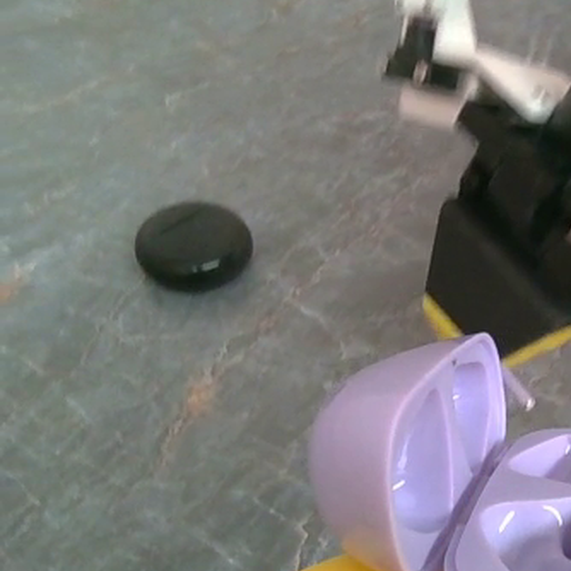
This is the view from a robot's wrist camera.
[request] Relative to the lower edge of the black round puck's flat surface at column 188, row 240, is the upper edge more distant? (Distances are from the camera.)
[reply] yes
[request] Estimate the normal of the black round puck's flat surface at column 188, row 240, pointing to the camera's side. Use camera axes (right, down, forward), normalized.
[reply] x=-0.05, y=-0.65, z=-0.76
